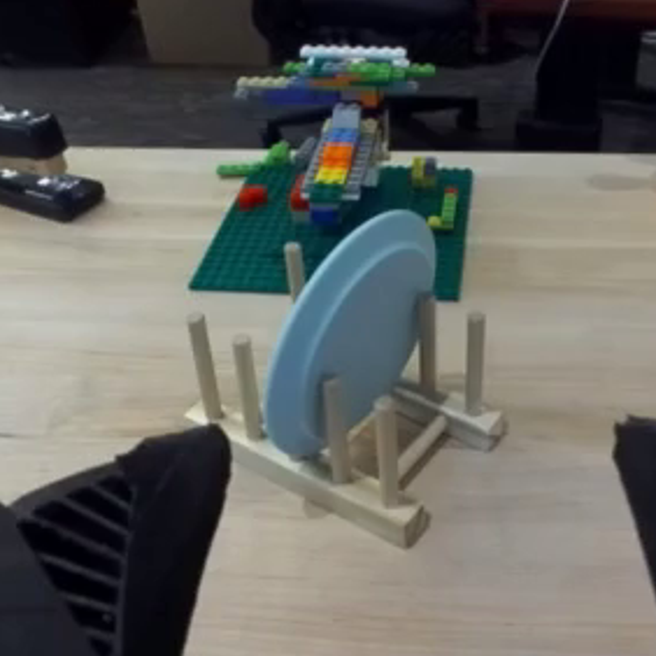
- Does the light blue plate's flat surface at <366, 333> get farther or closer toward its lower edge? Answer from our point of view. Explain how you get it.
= Normal (right, down, forward): (0.76, 0.40, -0.51)
Result: Farther.
